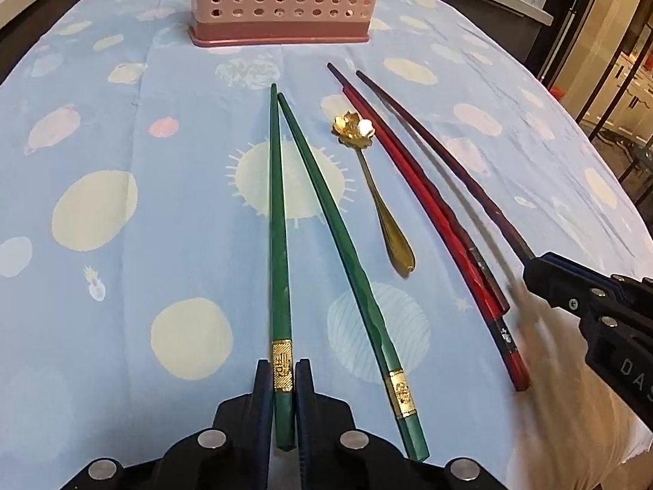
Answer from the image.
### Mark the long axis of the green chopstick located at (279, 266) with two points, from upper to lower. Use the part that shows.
(273, 83) and (285, 450)

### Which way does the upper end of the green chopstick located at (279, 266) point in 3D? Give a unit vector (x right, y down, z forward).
(-0.11, -0.78, 0.62)

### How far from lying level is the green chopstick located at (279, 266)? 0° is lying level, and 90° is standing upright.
4°

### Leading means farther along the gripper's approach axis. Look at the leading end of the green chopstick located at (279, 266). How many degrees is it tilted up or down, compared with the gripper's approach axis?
41° up

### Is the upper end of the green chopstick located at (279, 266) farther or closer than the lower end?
farther

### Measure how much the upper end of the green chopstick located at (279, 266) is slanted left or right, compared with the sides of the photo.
2° left

